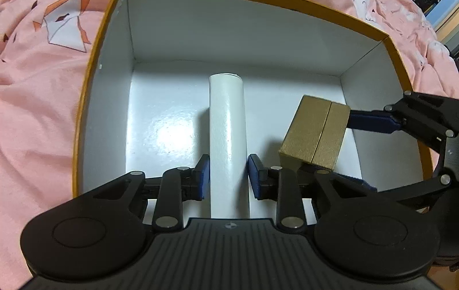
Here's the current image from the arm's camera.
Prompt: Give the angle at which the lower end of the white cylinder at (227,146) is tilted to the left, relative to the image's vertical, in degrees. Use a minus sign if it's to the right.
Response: -3

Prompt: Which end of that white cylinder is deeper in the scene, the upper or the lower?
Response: The upper end

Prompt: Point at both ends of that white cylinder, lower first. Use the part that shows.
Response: (231,219) and (223,73)

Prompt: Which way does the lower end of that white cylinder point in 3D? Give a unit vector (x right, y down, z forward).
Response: (0.06, 0.96, -0.27)

